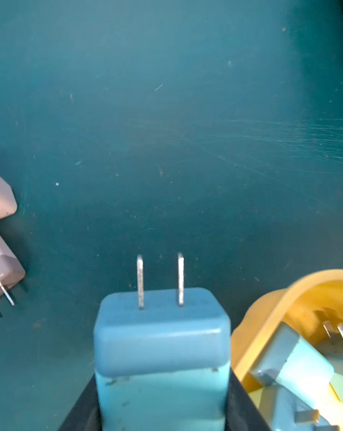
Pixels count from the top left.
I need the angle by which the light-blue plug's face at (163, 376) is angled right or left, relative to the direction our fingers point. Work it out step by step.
Normal (right, down, forward): (0.14, 0.12, -0.98)
Fingers: (-0.03, -0.41, 0.91)
Result: right by 7 deg
